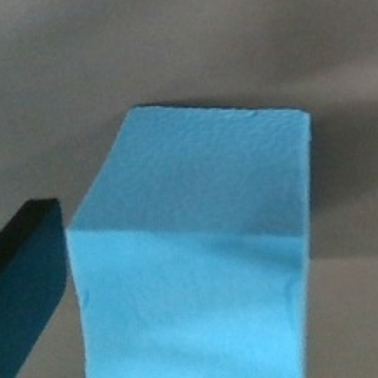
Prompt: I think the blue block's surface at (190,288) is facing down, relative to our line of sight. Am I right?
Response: yep

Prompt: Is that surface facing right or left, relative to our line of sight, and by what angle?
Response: 13 deg left

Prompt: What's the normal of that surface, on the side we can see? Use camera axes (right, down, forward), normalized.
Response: (-0.18, 0.58, -0.79)

